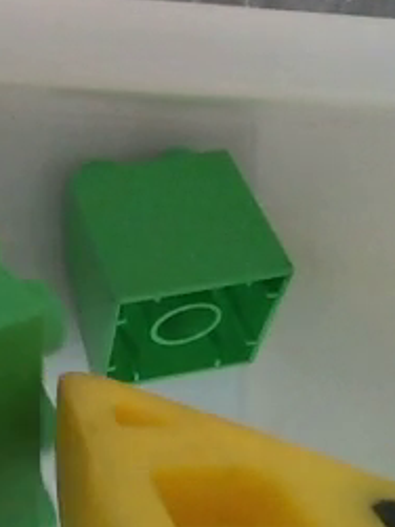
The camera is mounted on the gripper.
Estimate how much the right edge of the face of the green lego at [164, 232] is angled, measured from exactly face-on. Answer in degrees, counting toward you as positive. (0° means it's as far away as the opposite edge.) -7
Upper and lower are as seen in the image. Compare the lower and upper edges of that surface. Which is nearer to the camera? the lower edge
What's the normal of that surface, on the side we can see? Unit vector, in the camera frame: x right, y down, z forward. (0.14, -0.44, -0.89)
